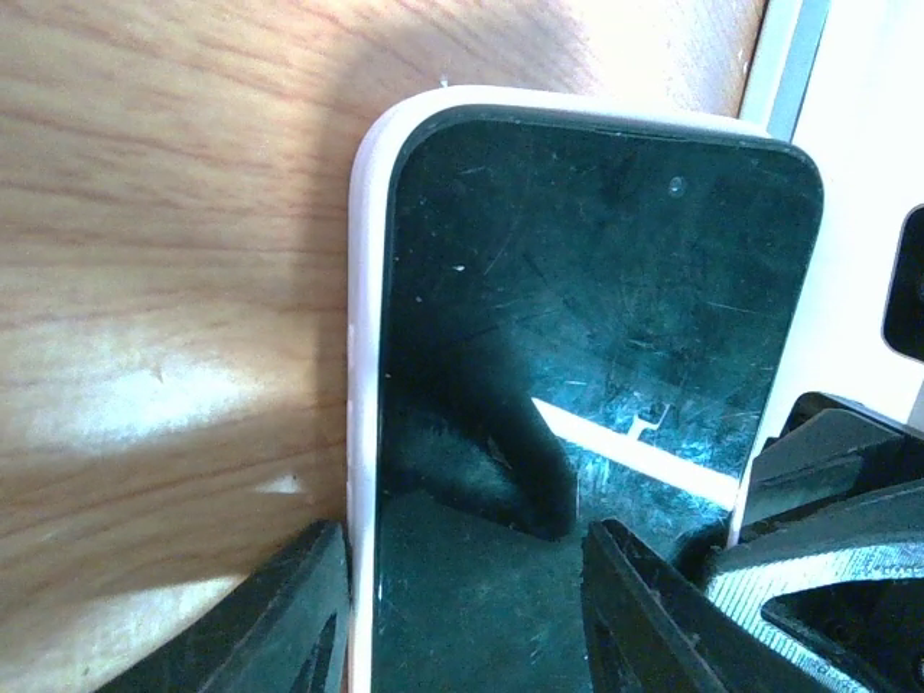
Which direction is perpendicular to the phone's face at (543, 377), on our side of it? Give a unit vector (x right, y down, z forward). (0.44, 0.32, -0.84)
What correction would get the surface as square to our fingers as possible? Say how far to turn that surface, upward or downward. Turn it 4° downward
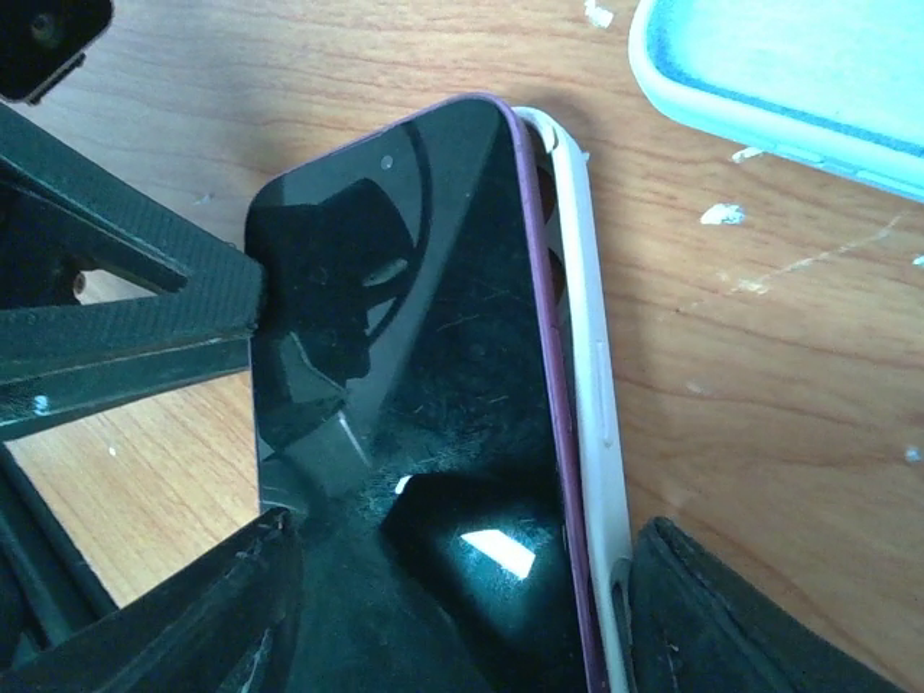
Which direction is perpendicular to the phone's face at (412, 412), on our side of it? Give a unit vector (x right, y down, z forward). (-0.55, -0.08, -0.83)
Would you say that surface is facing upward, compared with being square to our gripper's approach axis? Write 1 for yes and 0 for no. 1
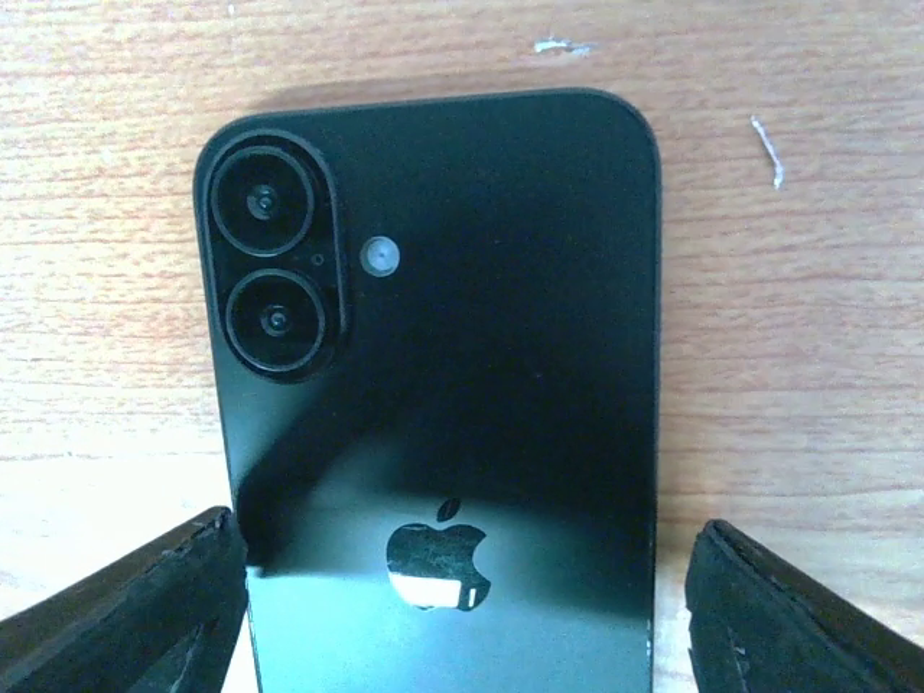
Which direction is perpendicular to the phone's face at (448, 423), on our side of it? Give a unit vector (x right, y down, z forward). (-0.12, 0.20, -0.97)
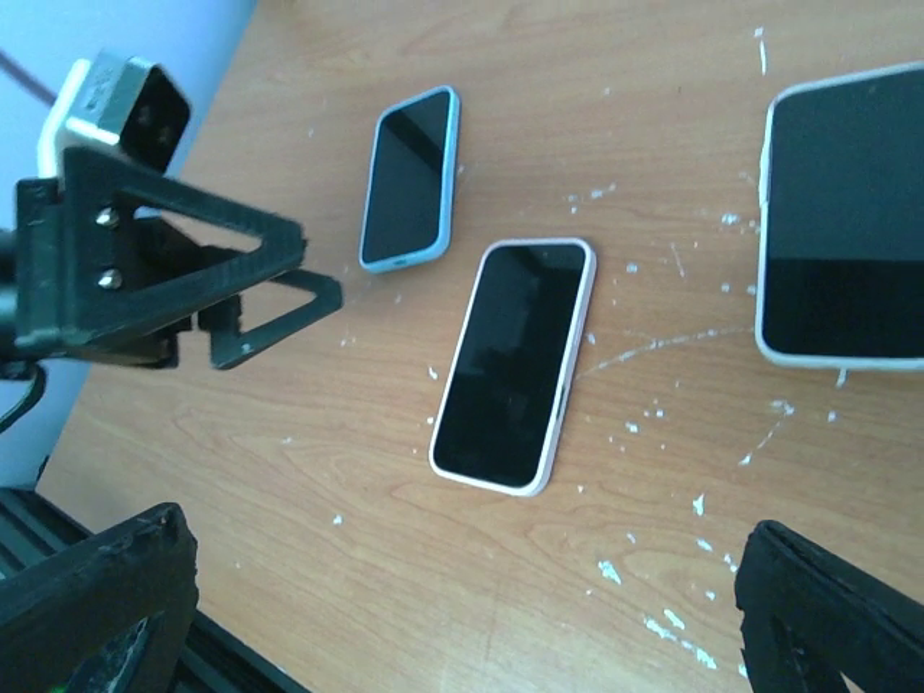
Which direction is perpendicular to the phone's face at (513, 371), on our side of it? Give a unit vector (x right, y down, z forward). (-0.51, -0.34, -0.79)
